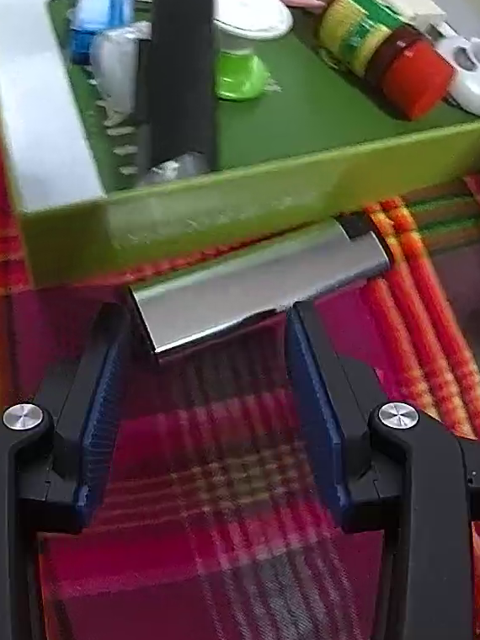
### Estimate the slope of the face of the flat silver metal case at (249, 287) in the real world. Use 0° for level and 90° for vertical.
7 deg

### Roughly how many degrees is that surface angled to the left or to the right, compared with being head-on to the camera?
17 deg right

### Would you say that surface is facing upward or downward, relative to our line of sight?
up

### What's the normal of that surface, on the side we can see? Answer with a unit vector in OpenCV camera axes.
[0.26, -0.27, -0.93]

